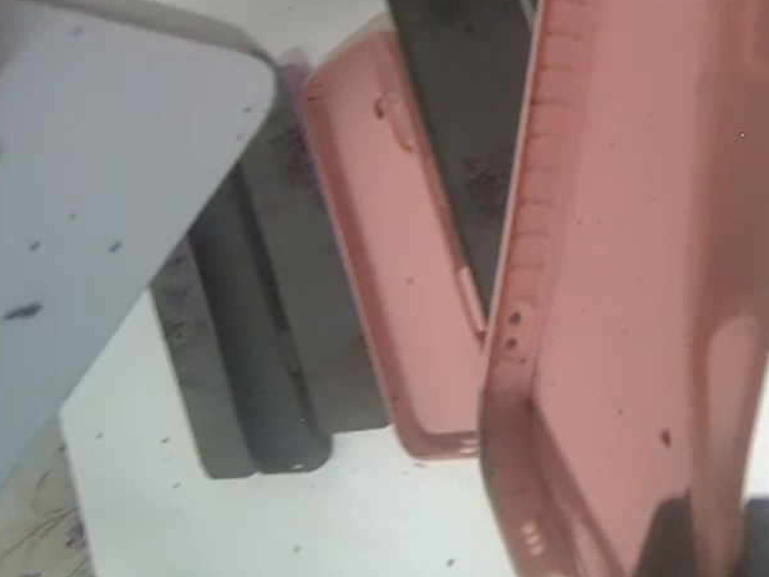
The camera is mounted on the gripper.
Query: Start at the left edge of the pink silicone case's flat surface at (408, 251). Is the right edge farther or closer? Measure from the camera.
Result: closer
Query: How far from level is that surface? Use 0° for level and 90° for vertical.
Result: 0 degrees
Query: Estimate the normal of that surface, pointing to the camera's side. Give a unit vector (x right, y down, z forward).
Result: (-0.82, 0.30, -0.48)
